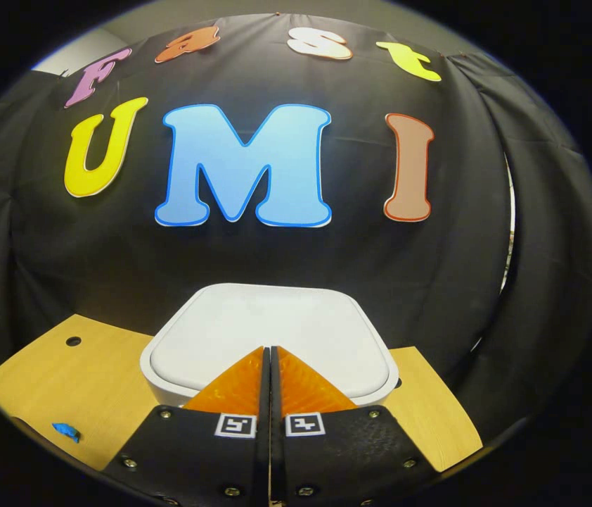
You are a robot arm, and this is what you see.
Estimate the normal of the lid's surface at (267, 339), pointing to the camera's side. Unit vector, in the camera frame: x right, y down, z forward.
x=0.08, y=-0.95, z=-0.29
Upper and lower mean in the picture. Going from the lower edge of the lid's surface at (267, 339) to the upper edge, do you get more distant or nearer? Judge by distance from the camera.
More distant.
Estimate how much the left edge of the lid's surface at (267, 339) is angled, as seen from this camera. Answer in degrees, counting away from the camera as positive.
-4
